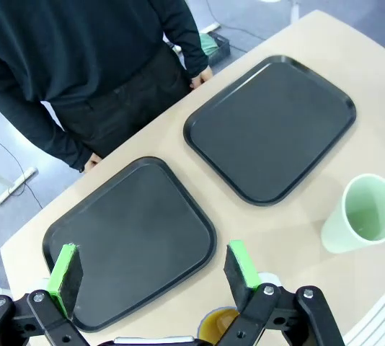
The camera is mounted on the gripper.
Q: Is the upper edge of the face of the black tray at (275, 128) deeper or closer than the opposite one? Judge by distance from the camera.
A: deeper
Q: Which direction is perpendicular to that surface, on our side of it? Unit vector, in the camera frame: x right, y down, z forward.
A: (-0.22, -0.42, -0.88)
